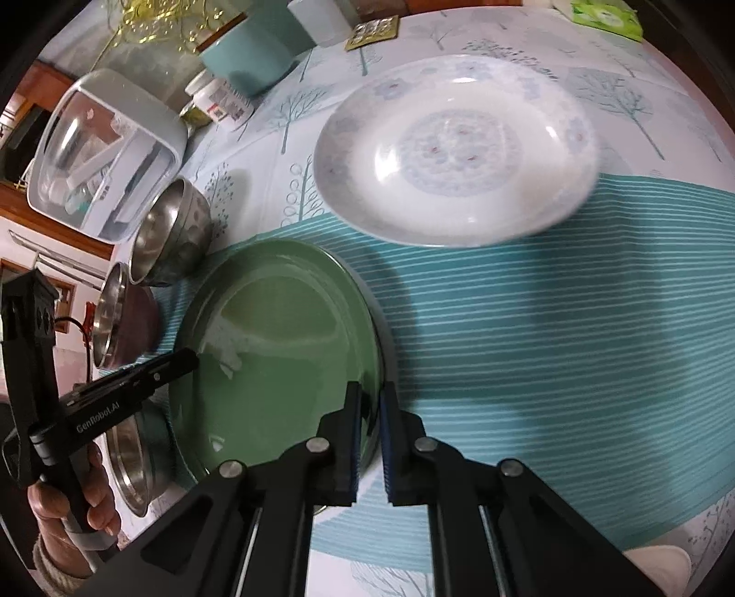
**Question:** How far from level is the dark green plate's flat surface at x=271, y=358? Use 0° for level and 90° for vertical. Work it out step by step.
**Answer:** Normal (right, down, forward): [-0.39, -0.22, -0.89]
Up: [-0.39, -0.26, -0.89]
Result: 2°

